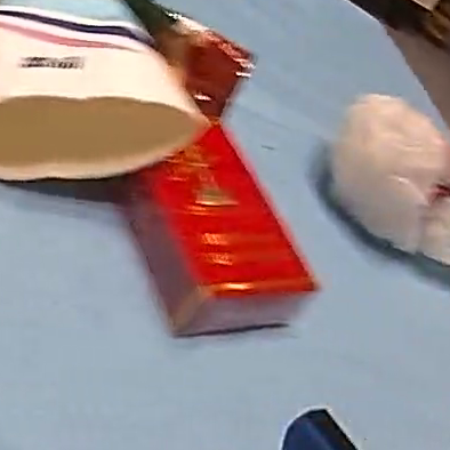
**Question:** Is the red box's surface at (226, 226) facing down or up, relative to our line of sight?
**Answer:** up

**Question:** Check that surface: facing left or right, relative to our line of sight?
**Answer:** right

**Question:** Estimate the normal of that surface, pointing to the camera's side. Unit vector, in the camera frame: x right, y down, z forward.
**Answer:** [0.48, -0.64, -0.60]

